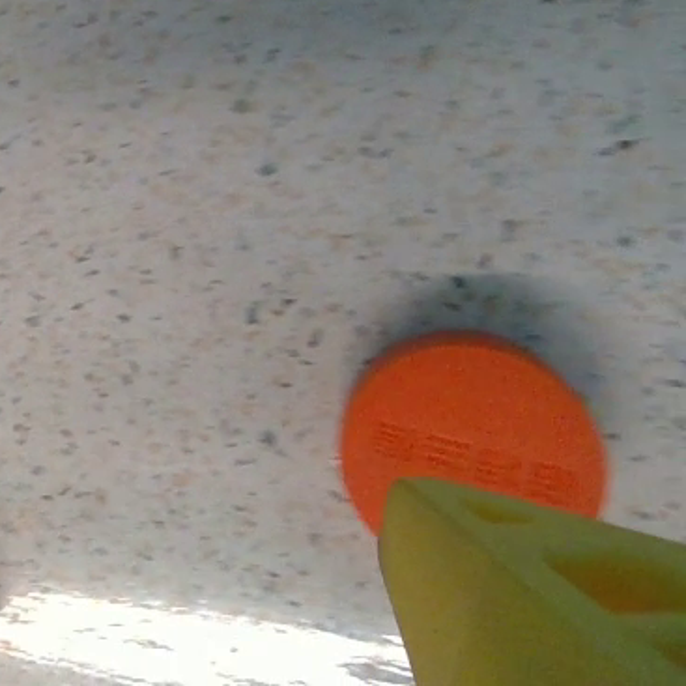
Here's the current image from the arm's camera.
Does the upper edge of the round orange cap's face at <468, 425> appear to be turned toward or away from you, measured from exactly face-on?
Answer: Toward
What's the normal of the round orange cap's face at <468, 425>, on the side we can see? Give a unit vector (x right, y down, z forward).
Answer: x=-0.09, y=0.15, z=-0.98
